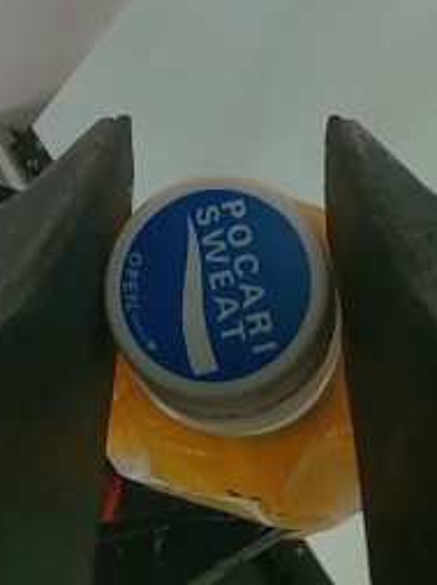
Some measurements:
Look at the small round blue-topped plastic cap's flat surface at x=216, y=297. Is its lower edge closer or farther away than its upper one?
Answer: Closer
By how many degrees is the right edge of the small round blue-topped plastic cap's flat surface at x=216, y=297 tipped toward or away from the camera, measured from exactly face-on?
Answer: 6 degrees toward
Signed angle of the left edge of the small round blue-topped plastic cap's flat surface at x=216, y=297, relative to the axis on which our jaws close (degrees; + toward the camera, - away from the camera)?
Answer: -4
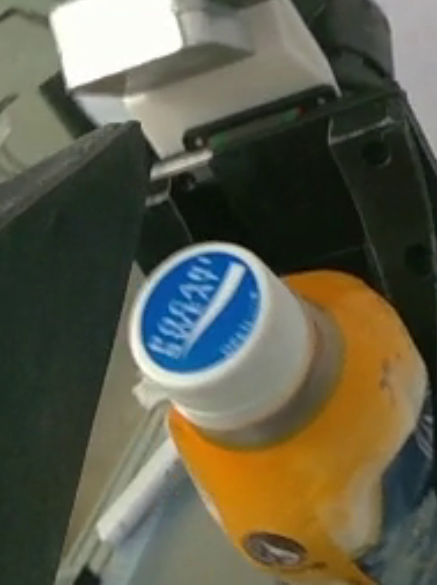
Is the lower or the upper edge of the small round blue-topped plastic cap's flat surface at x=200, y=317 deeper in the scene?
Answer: Upper
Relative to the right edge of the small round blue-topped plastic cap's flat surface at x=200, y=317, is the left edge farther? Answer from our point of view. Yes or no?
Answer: Yes
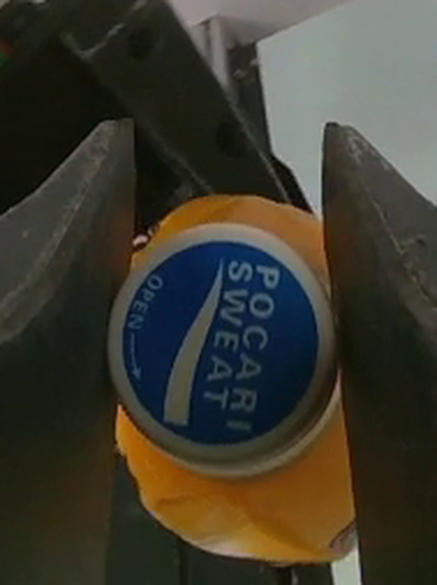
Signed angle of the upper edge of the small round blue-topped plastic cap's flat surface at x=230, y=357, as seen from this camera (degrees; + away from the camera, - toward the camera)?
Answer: -7
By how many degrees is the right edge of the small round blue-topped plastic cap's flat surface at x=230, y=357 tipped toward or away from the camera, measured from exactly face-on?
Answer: 0 degrees
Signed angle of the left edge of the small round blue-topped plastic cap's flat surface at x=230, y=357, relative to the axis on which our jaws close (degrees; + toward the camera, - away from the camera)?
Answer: 1
